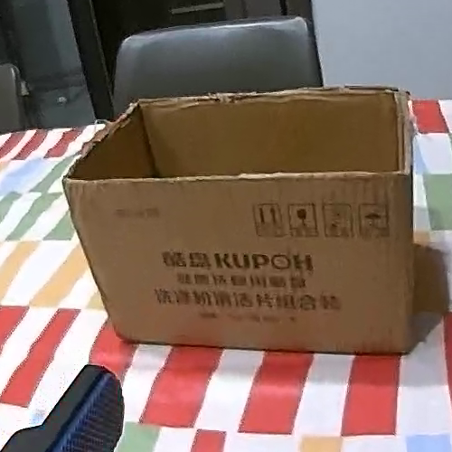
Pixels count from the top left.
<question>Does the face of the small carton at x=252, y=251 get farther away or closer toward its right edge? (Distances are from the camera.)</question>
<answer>Closer</answer>
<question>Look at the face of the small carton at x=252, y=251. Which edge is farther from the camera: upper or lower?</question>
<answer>Lower</answer>
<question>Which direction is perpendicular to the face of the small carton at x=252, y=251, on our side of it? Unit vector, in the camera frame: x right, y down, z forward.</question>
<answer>x=-0.26, y=0.57, z=-0.78</answer>
